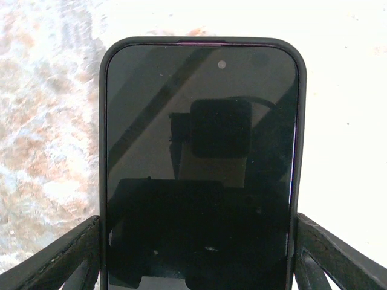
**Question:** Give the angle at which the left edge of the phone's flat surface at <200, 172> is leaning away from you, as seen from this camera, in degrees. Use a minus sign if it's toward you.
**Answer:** 1

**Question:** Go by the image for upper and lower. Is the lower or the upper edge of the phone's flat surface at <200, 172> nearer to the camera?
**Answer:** The upper edge

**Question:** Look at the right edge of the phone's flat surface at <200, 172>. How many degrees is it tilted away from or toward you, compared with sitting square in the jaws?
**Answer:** Toward me by 2°

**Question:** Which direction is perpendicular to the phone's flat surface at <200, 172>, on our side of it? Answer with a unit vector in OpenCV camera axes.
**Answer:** (-0.05, 0.08, -1.00)

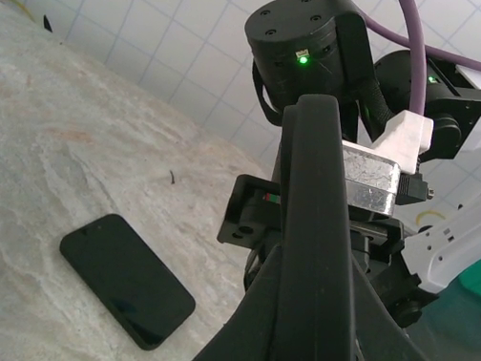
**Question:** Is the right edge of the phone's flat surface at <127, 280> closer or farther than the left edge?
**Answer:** Farther

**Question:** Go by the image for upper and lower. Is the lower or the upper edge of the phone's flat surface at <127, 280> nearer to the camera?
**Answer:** The lower edge

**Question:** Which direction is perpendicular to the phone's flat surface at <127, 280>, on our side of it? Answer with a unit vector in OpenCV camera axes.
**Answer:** (0.49, -0.59, -0.64)

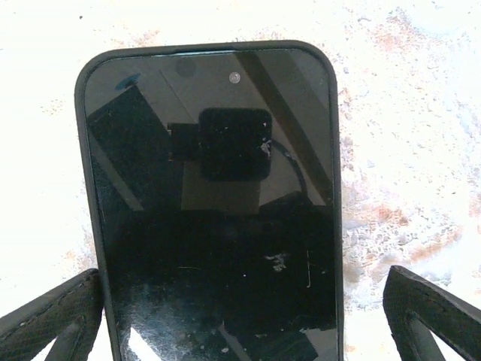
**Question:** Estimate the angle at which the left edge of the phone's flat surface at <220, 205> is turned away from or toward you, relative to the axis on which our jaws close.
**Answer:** Toward me by 4°

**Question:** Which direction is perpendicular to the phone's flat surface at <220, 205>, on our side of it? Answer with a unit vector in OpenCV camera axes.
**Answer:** (0.06, 0.13, -0.99)

